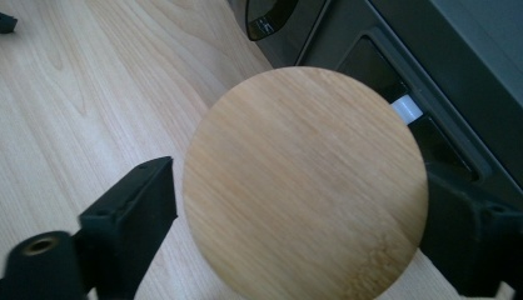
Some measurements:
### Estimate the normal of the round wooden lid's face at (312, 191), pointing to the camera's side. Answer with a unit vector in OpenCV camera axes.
(0.10, -0.21, -0.97)

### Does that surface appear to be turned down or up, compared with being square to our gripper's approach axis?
Up

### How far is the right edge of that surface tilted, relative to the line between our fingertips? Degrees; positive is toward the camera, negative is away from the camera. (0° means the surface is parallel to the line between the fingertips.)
-4

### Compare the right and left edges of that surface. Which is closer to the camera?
The left edge

